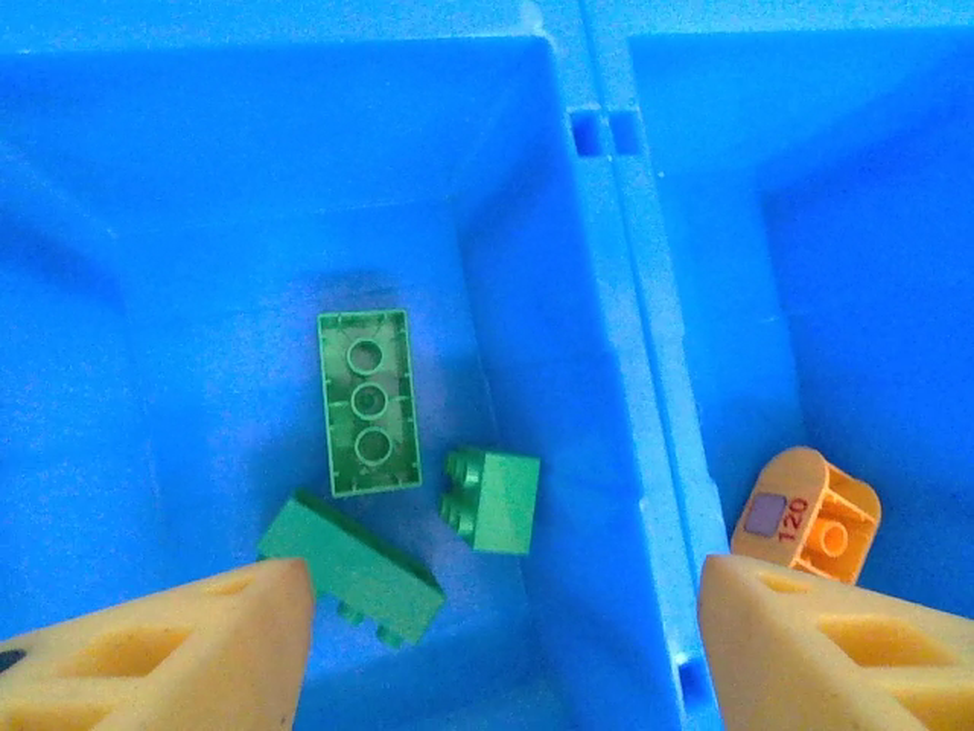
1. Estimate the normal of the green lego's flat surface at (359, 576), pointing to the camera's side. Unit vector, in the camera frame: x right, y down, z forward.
[0.23, -0.10, -0.97]
